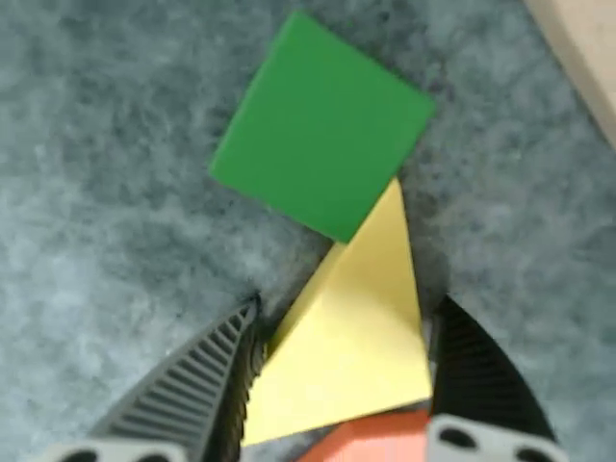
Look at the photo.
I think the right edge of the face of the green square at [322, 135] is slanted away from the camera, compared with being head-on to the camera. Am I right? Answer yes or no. yes
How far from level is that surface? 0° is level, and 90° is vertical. 2 deg
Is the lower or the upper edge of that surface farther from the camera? the lower edge
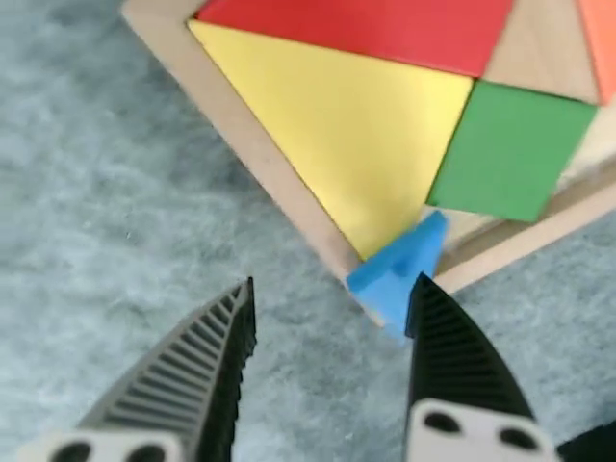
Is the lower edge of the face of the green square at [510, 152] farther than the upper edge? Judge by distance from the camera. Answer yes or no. yes
